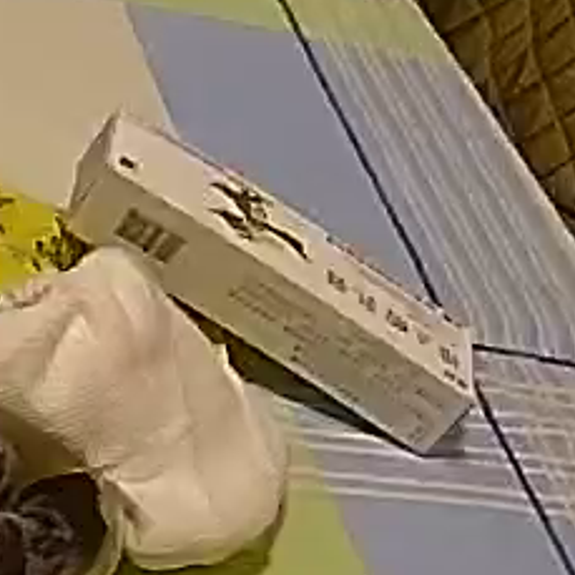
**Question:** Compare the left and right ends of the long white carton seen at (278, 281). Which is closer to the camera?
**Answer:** left

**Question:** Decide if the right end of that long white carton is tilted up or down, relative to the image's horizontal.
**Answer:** down

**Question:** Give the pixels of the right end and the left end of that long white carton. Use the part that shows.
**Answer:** (470, 420) and (81, 150)

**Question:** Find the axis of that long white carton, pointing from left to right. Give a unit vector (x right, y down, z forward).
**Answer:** [0.82, 0.55, 0.16]

